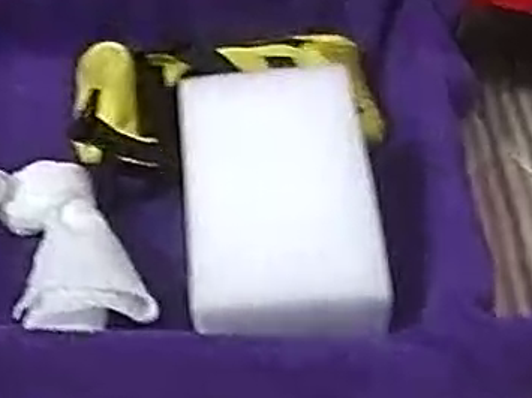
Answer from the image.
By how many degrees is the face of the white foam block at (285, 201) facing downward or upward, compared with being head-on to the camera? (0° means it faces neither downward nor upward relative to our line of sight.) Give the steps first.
Normal (right, down, forward): x=-0.06, y=-0.60, z=-0.80
Result: 36 degrees upward.

